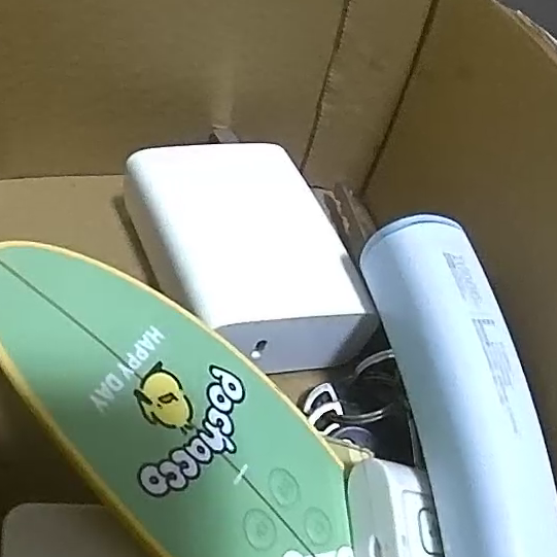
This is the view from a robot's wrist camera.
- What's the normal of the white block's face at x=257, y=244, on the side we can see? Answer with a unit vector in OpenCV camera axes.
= x=0.24, y=-0.60, z=-0.76
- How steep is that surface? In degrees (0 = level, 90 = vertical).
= 2 degrees
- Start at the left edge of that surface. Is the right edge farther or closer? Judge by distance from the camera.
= farther
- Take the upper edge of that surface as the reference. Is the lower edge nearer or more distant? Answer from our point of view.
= nearer
